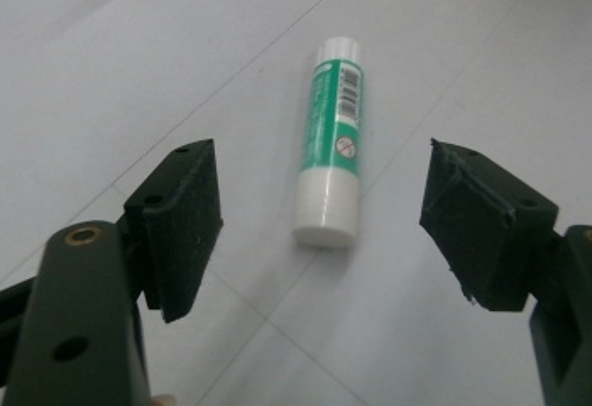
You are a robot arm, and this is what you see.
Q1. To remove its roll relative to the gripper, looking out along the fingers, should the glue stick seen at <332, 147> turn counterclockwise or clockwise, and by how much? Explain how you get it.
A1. Ends: upper <341, 37>; lower <323, 247>
Axis, lower to upper (right, down, forward): [0.11, -0.93, 0.36]
Fingers: [0.00, -0.30, 0.95]
Result: turn it 8 degrees counterclockwise

